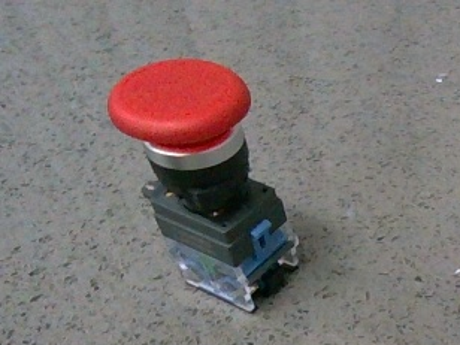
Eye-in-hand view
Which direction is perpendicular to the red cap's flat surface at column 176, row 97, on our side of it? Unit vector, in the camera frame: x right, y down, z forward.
[-0.17, -0.76, -0.63]
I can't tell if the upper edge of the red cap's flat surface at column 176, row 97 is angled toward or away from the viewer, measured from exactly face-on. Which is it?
Away from the viewer.
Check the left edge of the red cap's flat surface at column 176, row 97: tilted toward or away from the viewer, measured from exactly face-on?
Away from the viewer.
